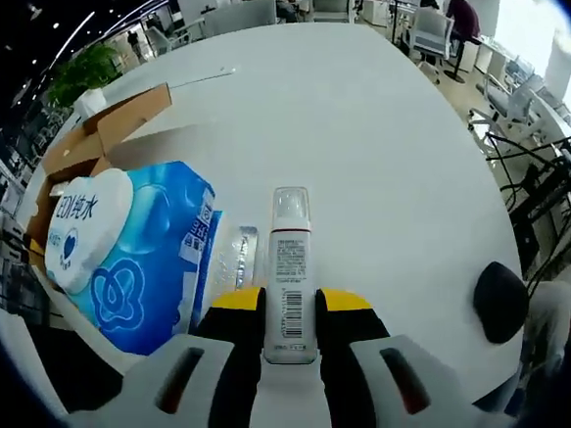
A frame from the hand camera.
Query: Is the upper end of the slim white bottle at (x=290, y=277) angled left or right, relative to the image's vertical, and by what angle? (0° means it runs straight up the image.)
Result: Right by 1°
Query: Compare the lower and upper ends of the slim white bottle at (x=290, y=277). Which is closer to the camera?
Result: The lower end
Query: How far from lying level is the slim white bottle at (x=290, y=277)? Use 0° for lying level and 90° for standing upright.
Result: 2°
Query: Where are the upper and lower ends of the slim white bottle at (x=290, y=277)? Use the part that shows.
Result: (x=292, y=187) and (x=287, y=364)
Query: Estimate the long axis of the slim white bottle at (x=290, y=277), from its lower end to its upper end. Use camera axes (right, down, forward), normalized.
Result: [0.03, -0.87, 0.49]
